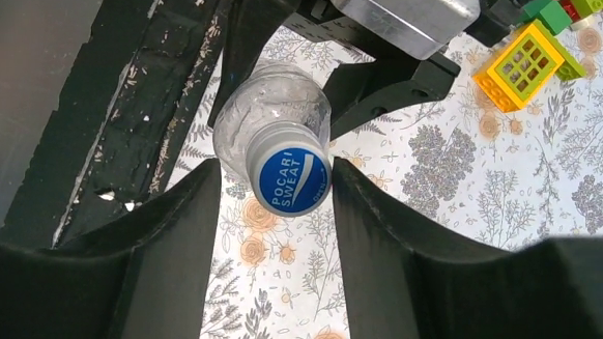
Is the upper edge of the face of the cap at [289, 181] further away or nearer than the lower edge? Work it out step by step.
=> Normal (right, down, forward): (0.16, 0.34, -0.93)
Result: nearer
